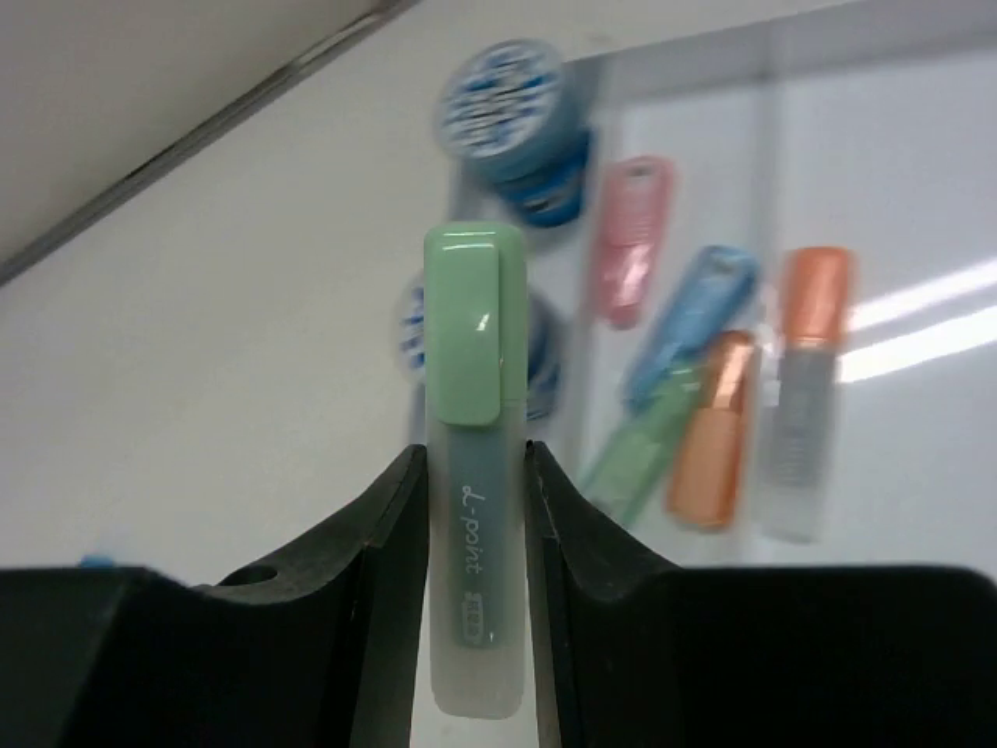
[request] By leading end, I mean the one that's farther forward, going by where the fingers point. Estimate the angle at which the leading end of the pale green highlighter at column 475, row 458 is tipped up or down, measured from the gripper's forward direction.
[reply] 45 degrees up.
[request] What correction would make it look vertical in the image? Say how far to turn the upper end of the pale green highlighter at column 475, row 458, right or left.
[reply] Turn it 1 degree right.
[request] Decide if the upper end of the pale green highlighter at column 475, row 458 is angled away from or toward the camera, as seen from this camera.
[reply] Toward.
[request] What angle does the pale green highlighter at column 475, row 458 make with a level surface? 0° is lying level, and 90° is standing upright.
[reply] 18 degrees.
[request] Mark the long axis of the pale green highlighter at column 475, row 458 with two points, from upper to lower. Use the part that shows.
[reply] column 473, row 222 and column 478, row 718
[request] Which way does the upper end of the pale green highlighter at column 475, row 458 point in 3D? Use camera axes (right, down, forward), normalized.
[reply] (-0.01, -1.00, -0.08)
